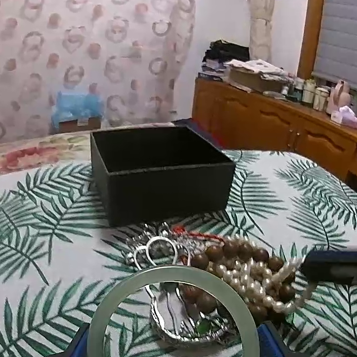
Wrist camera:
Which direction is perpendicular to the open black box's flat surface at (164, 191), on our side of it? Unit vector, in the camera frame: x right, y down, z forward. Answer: x=0.37, y=0.46, z=-0.80
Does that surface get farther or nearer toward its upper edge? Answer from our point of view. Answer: nearer
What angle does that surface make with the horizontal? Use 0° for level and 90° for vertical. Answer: 89 degrees
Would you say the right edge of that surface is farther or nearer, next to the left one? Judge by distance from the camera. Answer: farther
